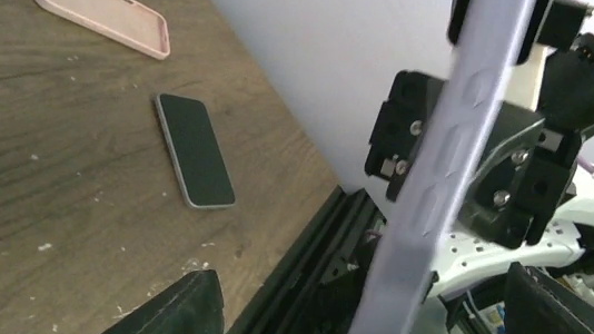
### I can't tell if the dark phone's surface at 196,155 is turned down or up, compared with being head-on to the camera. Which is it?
Up.

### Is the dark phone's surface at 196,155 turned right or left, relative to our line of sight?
Right.

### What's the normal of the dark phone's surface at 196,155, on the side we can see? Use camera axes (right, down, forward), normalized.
x=0.72, y=-0.47, z=-0.51

